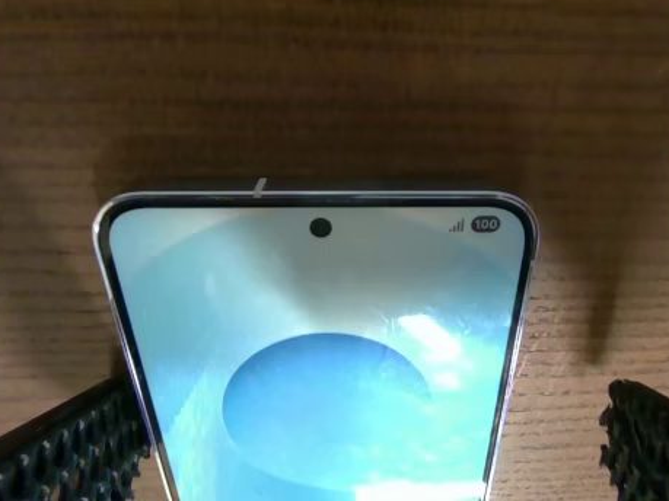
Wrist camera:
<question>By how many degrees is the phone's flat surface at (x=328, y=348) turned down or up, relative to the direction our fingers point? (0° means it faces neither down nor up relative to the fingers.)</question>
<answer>0°.</answer>
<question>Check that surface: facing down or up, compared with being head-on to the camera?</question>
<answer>Down.</answer>
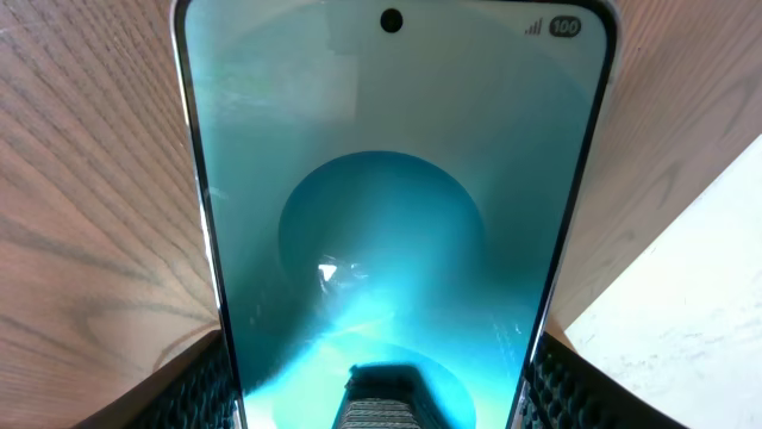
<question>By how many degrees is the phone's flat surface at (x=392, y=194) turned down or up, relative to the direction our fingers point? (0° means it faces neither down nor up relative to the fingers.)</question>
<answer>0°.</answer>
